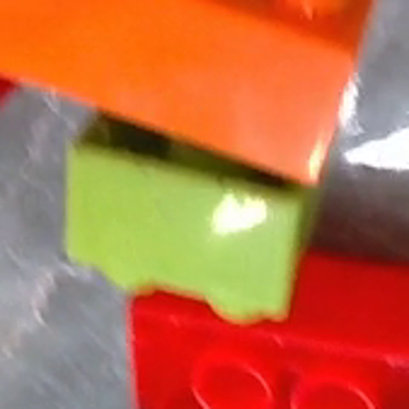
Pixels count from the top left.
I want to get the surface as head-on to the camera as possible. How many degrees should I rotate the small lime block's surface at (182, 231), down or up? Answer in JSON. {"turn": "up", "degrees": 38}
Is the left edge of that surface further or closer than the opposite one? Further
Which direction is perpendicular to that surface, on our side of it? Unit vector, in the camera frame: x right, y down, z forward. [-0.29, 0.57, -0.77]
